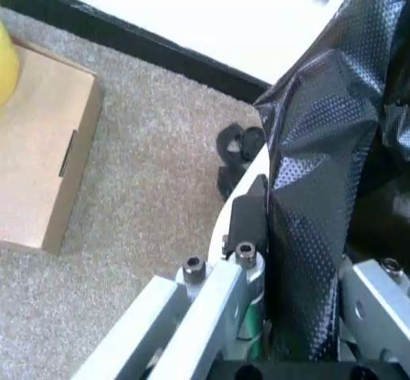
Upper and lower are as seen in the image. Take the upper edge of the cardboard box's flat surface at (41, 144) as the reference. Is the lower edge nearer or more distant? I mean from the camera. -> nearer
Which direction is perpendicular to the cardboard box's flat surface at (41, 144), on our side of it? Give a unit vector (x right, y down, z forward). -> (0.25, -0.32, -0.91)
